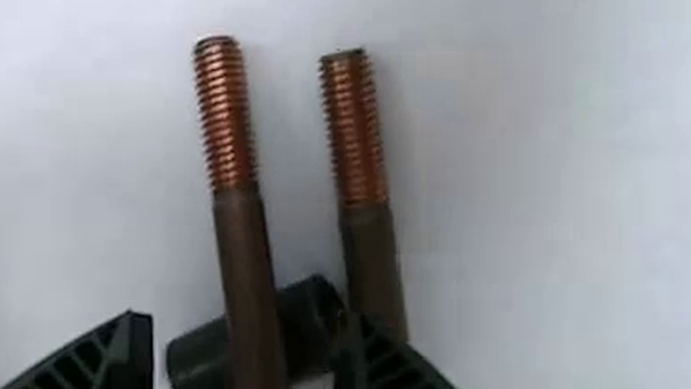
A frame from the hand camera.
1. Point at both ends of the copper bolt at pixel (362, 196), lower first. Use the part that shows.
(382, 341) and (343, 51)
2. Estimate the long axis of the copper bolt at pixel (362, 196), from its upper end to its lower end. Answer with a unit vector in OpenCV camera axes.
x=0.13, y=0.97, z=0.21
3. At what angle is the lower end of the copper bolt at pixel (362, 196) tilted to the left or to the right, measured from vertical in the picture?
8 deg to the right
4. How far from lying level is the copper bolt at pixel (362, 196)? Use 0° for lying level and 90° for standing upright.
2 deg
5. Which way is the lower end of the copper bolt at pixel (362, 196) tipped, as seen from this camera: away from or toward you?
Away from me
